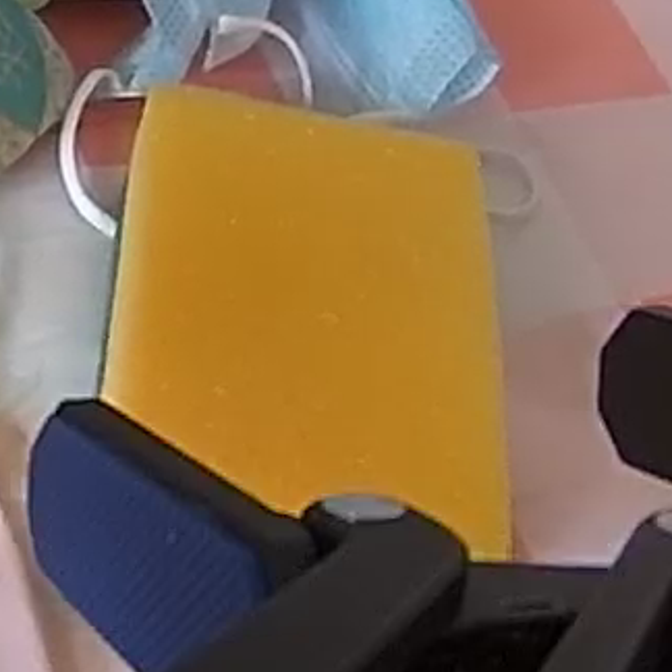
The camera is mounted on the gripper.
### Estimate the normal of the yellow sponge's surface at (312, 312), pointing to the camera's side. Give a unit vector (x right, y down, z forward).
x=0.31, y=-0.58, z=-0.75

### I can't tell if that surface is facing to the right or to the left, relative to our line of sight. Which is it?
Right.

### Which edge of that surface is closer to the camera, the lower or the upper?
Lower.

